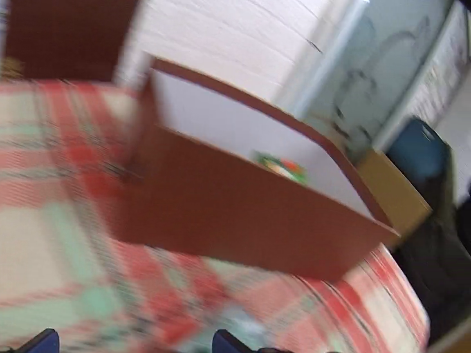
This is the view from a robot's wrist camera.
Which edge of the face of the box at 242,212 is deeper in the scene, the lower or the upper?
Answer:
Lower.
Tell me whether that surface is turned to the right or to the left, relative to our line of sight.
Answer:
Right.
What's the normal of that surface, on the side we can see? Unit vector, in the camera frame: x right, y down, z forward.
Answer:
(0.22, 0.63, -0.74)
